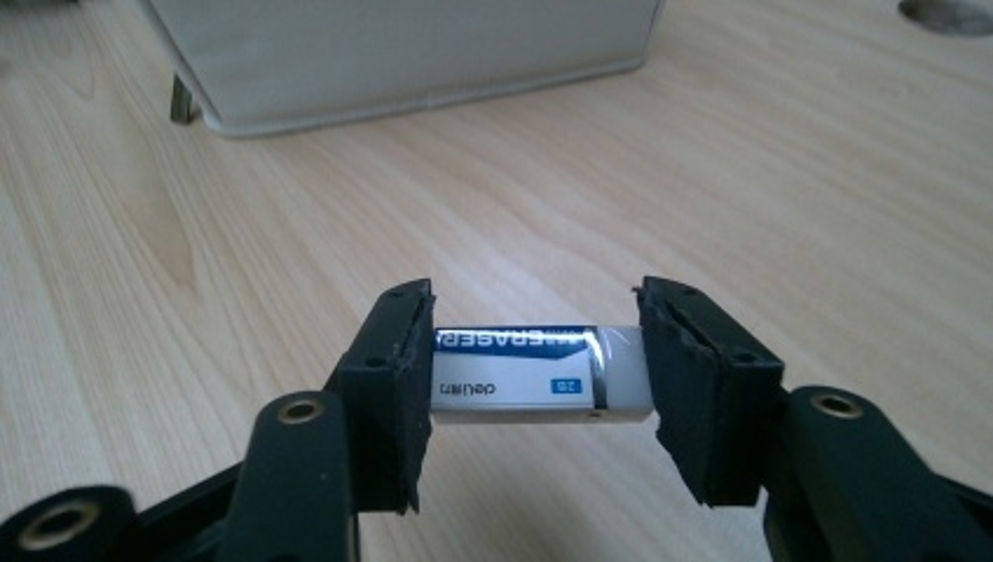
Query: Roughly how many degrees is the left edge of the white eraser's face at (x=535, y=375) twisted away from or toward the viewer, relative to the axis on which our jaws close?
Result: 0°
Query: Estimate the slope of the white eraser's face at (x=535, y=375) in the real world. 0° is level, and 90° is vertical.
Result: 7°
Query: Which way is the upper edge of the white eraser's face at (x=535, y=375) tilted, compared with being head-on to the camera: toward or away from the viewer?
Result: away
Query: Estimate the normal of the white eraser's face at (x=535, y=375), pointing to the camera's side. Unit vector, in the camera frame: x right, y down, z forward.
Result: x=0.00, y=-0.50, z=-0.87
